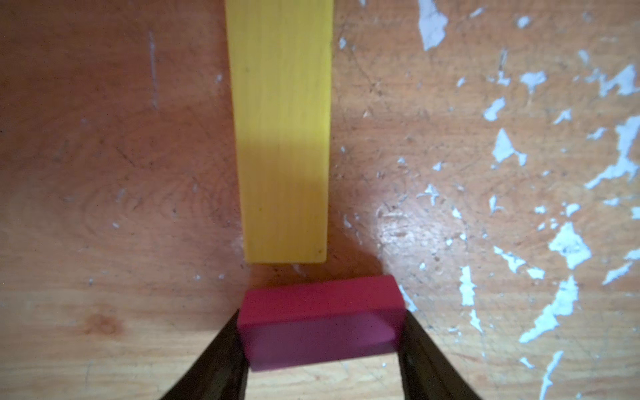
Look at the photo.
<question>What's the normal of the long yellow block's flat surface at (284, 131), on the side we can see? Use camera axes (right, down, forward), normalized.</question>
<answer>(0.01, 0.30, -0.95)</answer>
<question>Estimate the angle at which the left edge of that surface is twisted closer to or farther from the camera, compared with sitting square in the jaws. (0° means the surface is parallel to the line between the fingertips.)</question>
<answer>closer by 1 degree</answer>
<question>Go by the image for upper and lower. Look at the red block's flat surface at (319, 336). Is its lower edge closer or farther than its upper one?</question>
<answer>farther</answer>
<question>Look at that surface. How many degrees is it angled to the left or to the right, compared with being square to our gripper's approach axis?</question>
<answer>right by 4 degrees</answer>
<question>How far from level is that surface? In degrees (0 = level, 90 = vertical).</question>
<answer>4 degrees</answer>
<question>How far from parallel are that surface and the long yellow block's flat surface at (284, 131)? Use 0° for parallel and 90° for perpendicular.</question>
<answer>5 degrees</answer>
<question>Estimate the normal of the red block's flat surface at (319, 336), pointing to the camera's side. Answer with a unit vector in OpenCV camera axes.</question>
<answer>(0.05, 0.37, -0.93)</answer>
